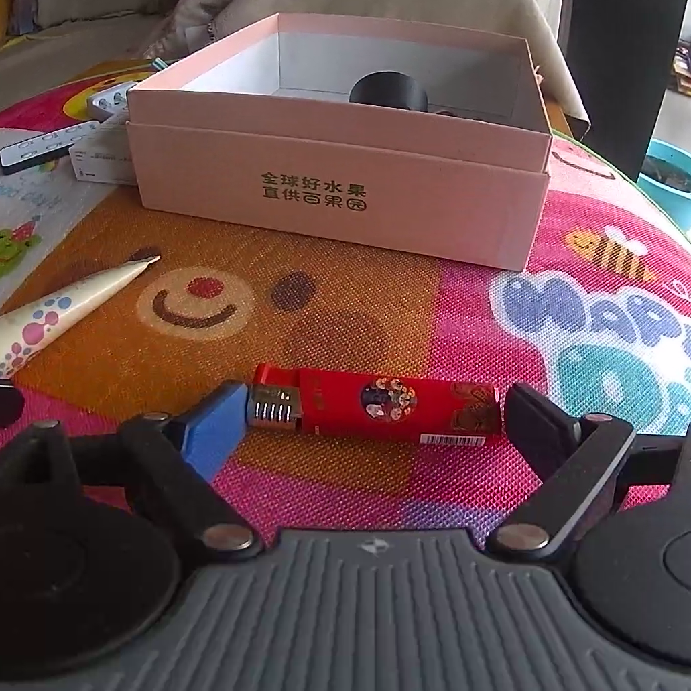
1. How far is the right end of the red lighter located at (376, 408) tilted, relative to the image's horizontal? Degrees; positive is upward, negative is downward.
-6
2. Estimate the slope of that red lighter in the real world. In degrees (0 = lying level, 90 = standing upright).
3 degrees
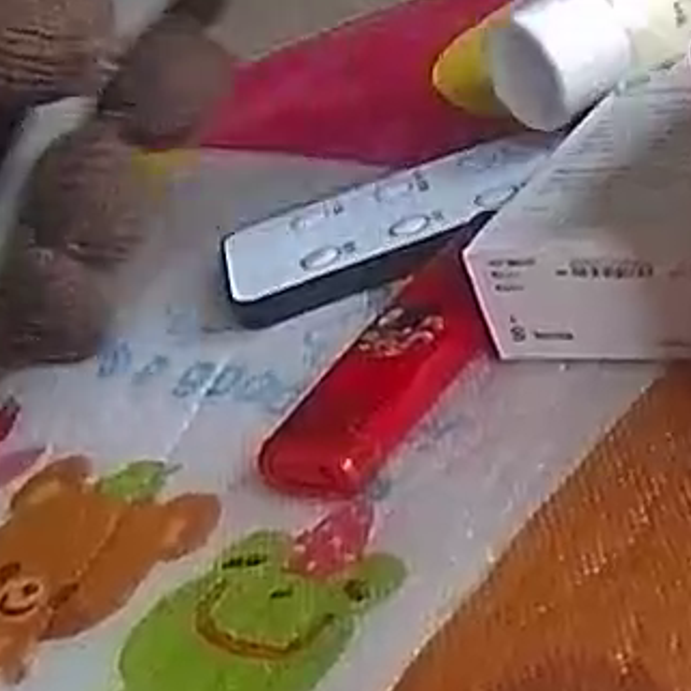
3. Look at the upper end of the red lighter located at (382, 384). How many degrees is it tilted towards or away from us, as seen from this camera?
32 degrees away
